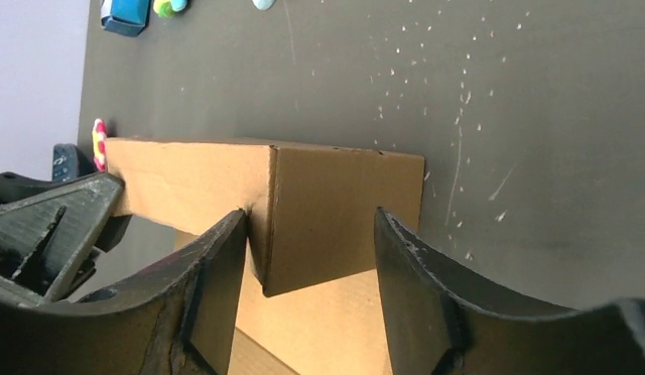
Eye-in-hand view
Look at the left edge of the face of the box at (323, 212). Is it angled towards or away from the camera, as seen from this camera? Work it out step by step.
Normal (right, down, forward): [0.68, 0.15, -0.72]
Result: Towards.
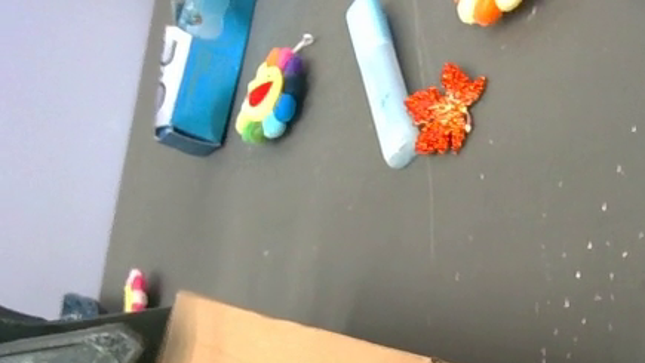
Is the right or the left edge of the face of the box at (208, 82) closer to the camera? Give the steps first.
Normal (right, down, forward): [0.39, -0.21, -0.90]
Result: Left.
